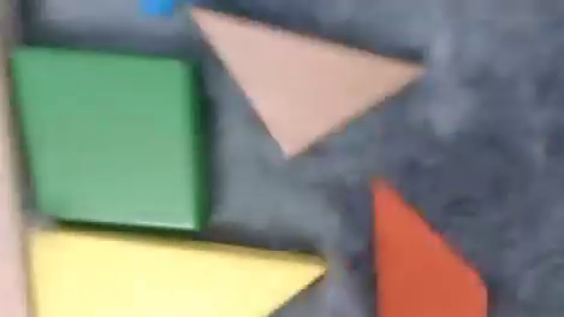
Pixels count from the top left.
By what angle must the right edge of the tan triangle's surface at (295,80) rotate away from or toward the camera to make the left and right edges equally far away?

turn it away from the camera by 9°

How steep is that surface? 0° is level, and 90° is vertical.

5°

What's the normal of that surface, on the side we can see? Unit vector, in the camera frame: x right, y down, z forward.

x=-0.18, y=0.22, z=-0.96

